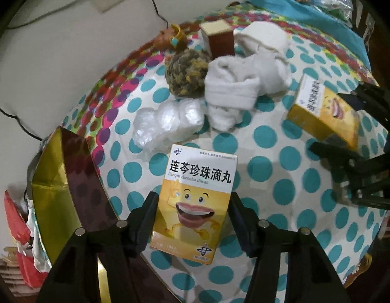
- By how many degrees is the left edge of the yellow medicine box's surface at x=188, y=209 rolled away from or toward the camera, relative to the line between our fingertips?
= away from the camera by 11 deg
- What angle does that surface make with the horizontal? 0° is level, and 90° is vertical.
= 4 deg
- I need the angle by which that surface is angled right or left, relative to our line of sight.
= left by 12 deg
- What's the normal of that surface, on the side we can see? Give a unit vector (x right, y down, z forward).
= (-0.16, -0.26, -0.95)
